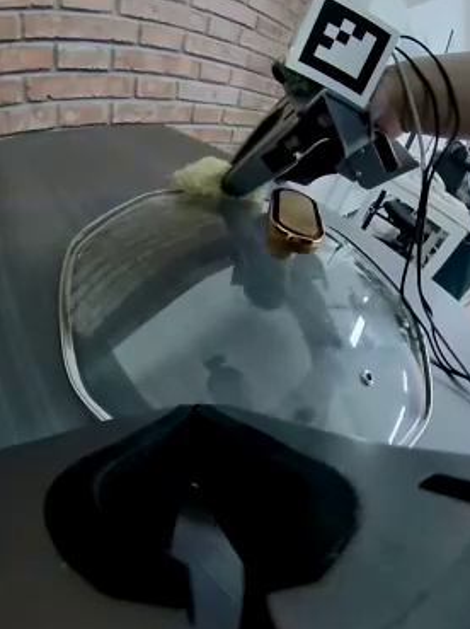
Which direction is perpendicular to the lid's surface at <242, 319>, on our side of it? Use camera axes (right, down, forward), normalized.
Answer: [0.28, -0.60, -0.75]
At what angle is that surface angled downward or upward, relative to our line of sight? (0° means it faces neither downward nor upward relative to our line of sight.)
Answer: 38 degrees upward
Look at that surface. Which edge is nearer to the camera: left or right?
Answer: the left edge
